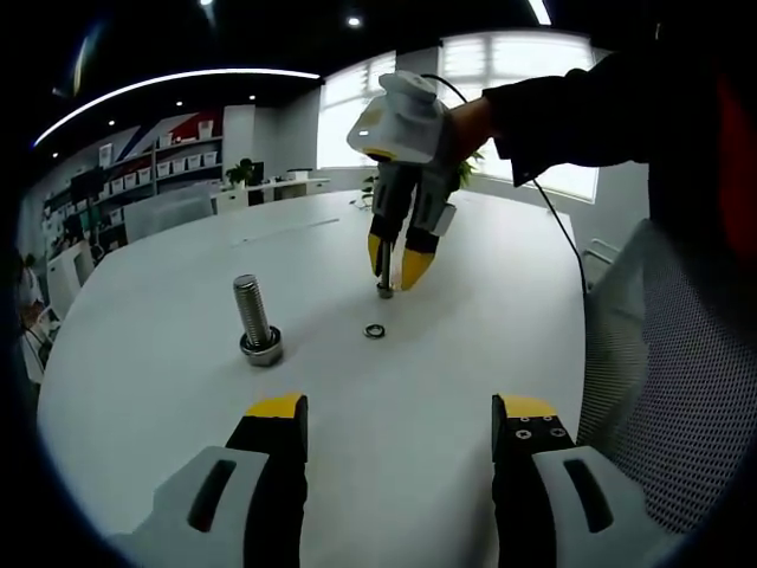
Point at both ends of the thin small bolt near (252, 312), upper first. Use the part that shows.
(242, 275) and (263, 348)

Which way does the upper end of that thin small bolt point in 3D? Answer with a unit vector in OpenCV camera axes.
[-0.01, -0.91, -0.42]

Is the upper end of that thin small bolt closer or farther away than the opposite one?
Closer.

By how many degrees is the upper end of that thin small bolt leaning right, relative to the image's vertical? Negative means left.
-15

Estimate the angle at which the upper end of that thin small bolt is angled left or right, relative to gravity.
0°.

